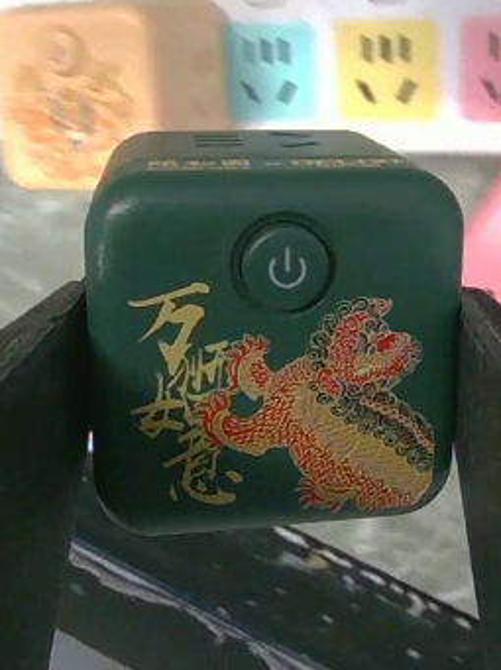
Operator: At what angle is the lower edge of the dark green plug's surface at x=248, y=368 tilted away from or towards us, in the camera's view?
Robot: Away from us by 22°.
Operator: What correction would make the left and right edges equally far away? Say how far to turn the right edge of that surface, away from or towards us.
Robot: Turn it towards us by 2°.
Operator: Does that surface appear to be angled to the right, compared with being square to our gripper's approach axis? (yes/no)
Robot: Yes.
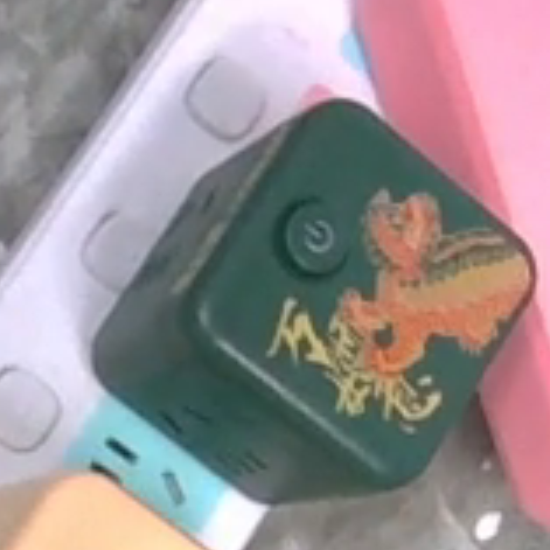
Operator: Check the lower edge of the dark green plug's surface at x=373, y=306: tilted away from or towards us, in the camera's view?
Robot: Towards us.
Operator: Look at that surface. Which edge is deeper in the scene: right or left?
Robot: The right edge.
